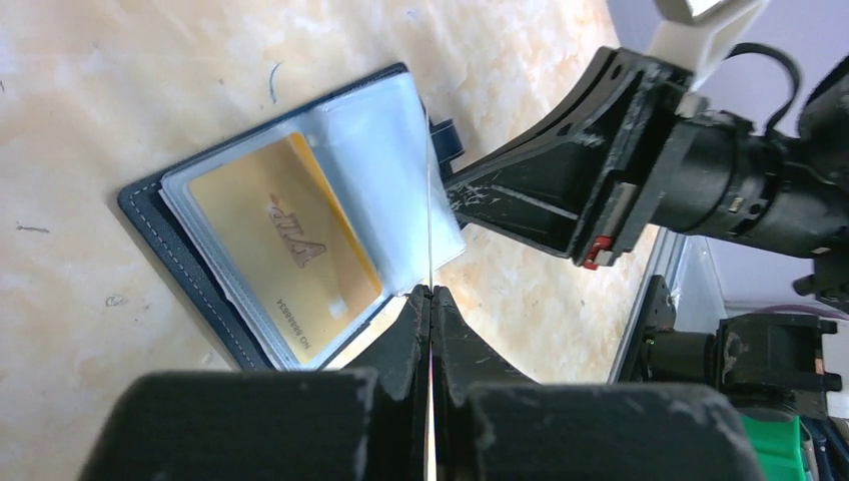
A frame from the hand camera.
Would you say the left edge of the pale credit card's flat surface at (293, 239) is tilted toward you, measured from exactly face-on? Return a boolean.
true

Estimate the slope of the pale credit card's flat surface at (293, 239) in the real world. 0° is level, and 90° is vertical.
3 degrees

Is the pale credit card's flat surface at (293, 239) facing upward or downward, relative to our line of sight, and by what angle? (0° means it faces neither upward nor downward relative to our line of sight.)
5 degrees upward

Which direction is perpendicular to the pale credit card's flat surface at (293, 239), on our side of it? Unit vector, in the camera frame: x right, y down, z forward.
(0.66, -0.08, -0.75)

